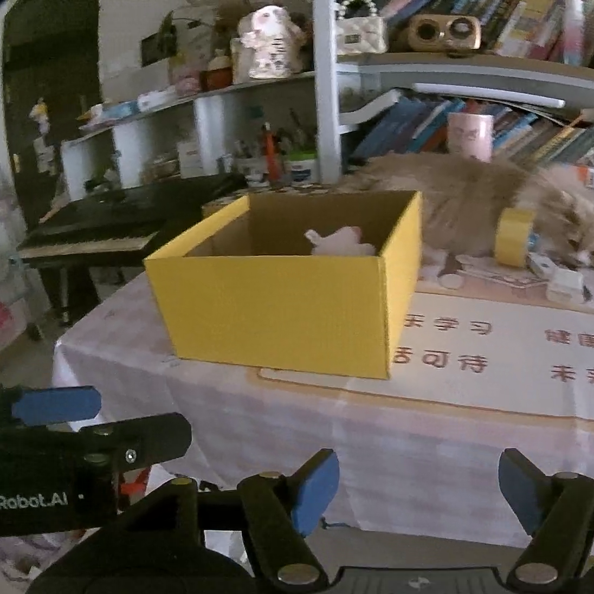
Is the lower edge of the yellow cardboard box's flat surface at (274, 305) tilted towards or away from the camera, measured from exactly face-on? Away from the camera
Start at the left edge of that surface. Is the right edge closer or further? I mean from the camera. Closer
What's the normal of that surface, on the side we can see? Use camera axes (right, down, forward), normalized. x=-0.36, y=0.49, z=-0.80
